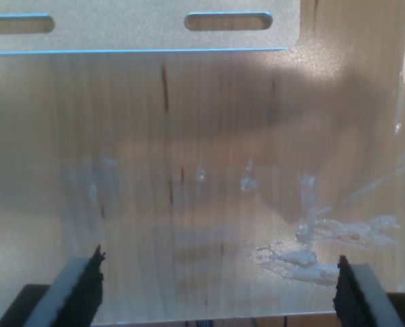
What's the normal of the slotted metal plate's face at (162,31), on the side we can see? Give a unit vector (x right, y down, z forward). x=0.05, y=0.21, z=-0.98
